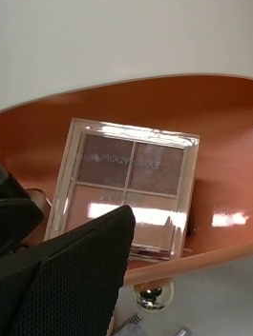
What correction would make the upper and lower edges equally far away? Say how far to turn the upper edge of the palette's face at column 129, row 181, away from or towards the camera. turn it towards the camera by 10 degrees
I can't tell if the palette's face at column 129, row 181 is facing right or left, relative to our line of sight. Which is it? left
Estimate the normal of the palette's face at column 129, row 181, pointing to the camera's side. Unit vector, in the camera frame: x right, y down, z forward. [-0.32, -0.20, -0.92]
